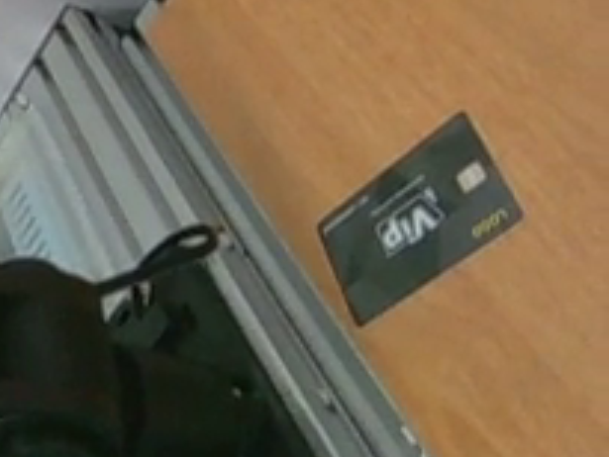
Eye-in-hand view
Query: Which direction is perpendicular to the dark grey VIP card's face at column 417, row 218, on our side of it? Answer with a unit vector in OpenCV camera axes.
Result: [-0.73, -0.21, -0.65]
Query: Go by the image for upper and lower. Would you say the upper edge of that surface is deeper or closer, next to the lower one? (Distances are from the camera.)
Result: deeper
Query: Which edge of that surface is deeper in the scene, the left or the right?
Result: left
